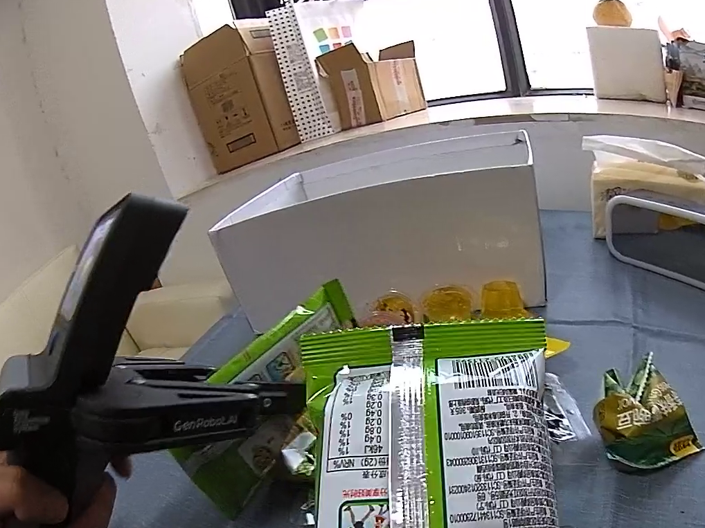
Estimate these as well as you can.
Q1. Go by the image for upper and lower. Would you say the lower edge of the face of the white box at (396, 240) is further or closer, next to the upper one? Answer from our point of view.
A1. further

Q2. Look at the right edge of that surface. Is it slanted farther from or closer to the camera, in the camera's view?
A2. closer to the camera

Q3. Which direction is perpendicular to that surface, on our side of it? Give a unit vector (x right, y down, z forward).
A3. (-0.31, 0.43, -0.85)

